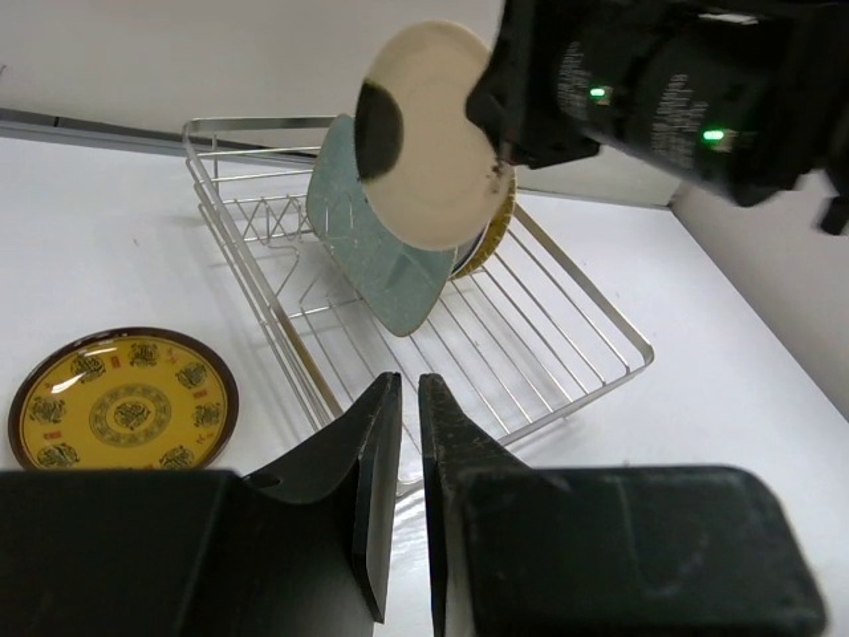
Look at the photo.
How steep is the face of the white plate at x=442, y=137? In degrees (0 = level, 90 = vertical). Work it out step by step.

Normal (right, down, forward): (-0.68, 0.28, -0.68)
Up: (0.32, -0.65, -0.69)
Result: 86 degrees.

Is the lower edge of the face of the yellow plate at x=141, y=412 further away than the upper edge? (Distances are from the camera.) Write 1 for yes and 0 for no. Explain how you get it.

Normal (right, down, forward): (0.33, -0.63, -0.71)
Result: 0

